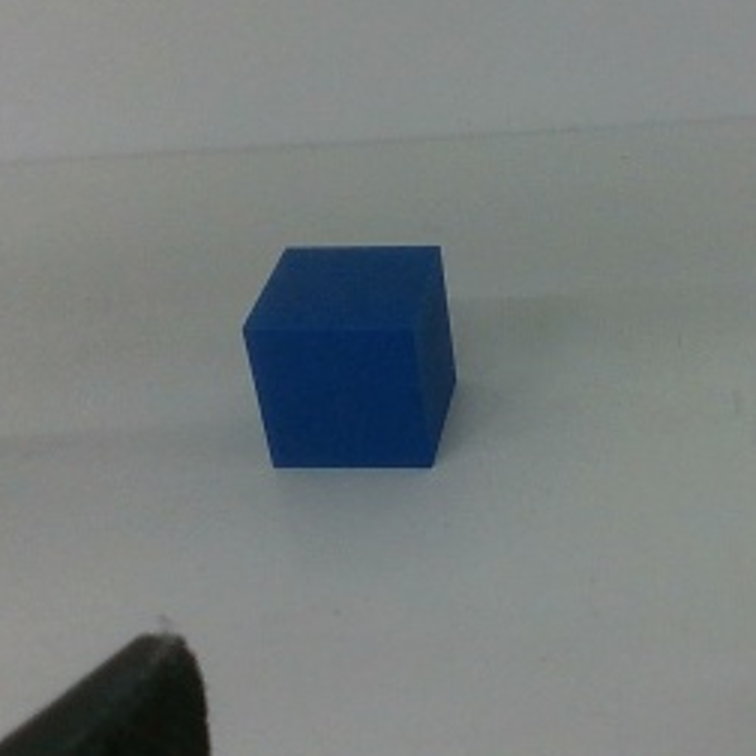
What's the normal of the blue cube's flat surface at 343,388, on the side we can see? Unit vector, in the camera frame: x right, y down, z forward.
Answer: (-0.14, 0.60, -0.79)
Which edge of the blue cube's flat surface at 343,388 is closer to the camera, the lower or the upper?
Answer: The upper edge.
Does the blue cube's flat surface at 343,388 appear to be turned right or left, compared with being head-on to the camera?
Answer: Left.
